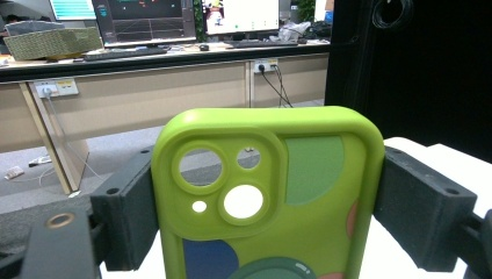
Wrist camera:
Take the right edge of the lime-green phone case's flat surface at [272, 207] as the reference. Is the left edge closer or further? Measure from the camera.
Closer.
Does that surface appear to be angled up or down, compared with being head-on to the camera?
Down.
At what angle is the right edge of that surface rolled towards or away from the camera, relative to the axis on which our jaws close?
6° away from the camera.
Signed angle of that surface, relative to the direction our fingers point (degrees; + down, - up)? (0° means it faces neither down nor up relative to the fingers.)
-1
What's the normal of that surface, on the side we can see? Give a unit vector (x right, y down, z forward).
[0.11, 0.28, -0.96]
